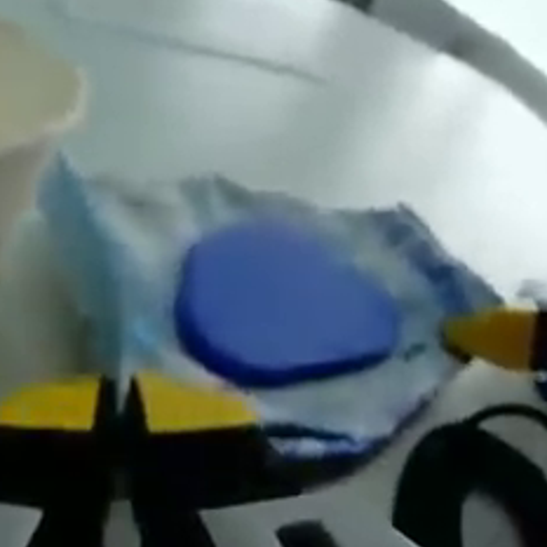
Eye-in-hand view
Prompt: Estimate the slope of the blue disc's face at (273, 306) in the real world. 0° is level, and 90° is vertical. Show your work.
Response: Normal (right, down, forward): (0.50, -0.62, -0.61)
Up: (0.49, -0.65, -0.58)
Result: 2 degrees

